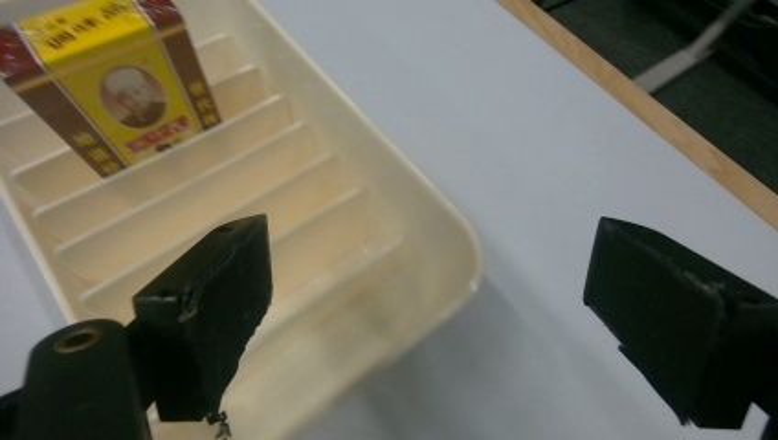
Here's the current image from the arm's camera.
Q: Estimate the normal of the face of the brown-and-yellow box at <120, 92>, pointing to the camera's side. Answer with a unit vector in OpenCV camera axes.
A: x=0.63, y=0.74, z=-0.23
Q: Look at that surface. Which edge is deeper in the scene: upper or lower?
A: The lower edge.
